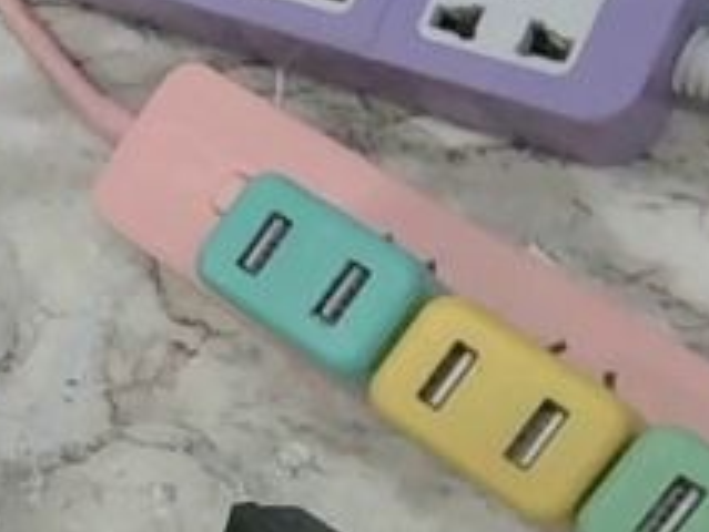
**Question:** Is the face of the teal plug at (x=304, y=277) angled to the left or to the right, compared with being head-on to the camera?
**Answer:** to the left

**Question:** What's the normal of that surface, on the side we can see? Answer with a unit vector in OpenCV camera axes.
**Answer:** x=-0.27, y=-0.23, z=-0.94

